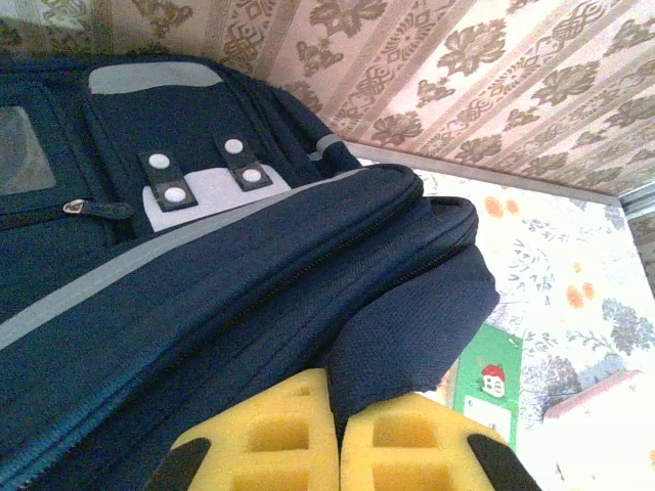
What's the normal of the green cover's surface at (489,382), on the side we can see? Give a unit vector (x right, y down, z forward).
(0.40, -0.30, -0.87)
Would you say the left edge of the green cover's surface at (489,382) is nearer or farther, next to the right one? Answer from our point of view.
Nearer
